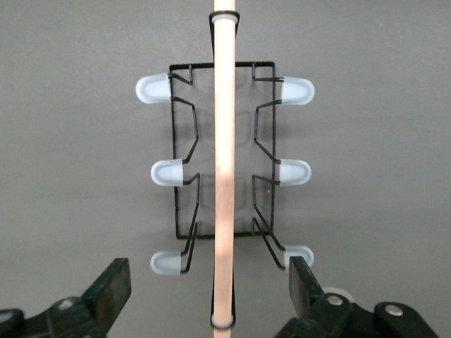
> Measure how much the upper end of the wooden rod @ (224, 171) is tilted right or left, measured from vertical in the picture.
0°
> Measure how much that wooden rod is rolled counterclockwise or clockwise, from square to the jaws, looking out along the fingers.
clockwise by 2°
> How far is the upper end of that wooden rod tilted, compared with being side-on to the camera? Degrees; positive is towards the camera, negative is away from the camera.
13
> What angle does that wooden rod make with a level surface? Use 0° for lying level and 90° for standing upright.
1°
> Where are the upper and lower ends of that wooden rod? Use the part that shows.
(226, 17) and (223, 326)
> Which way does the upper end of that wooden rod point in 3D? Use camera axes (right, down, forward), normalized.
x=0.01, y=-0.99, z=-0.16
